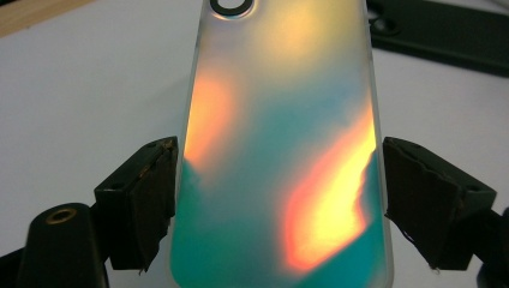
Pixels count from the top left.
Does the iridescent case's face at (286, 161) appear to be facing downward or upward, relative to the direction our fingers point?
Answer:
Up.
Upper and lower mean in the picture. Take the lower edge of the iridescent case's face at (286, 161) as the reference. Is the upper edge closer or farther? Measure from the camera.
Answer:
Farther.
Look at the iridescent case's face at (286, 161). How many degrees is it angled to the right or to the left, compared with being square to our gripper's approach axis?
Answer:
Left by 7 degrees.
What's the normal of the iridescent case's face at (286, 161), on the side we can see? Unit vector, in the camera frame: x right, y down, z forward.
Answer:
[-0.10, -0.30, -0.95]
